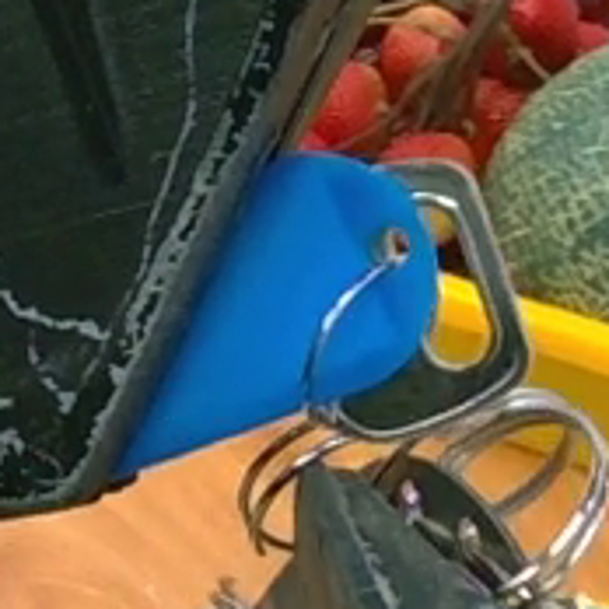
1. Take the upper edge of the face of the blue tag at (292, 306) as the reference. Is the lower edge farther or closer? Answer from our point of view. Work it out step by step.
Normal (right, down, forward): x=-0.15, y=0.16, z=-0.98
Result: Farther
